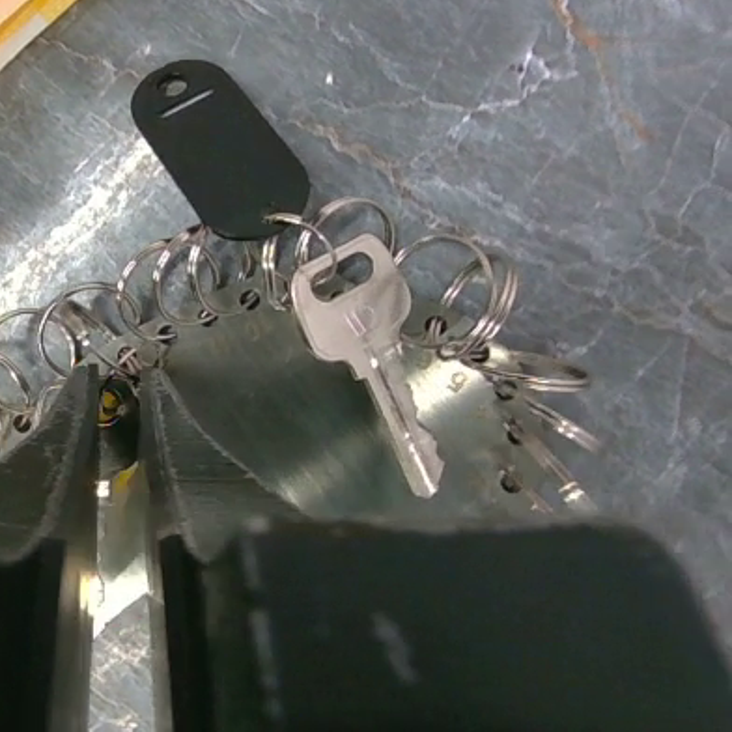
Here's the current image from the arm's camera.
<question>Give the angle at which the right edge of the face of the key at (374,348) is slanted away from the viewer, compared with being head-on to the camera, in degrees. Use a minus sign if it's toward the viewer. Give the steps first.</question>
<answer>Normal (right, down, forward): [0.54, 0.03, -0.84]
Result: 33</answer>
